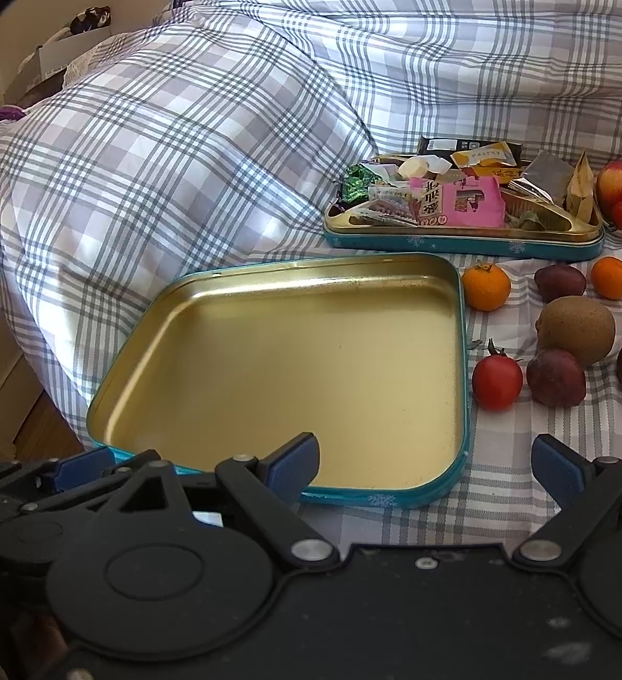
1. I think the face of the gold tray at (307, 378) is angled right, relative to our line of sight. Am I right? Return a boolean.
False
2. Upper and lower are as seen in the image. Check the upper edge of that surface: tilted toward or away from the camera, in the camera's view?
Away from the camera
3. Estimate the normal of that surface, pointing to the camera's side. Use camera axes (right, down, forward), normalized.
(-0.29, -0.66, -0.69)
